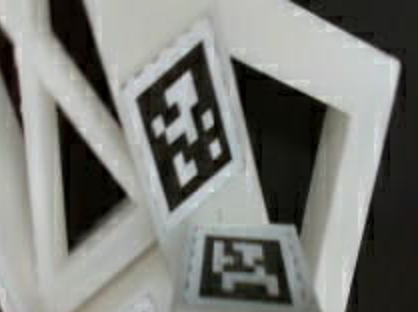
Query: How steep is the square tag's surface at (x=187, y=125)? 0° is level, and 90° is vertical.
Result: 1 deg
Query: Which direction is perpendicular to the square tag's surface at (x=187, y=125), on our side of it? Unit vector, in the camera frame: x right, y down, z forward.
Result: [0.02, 0.17, -0.98]
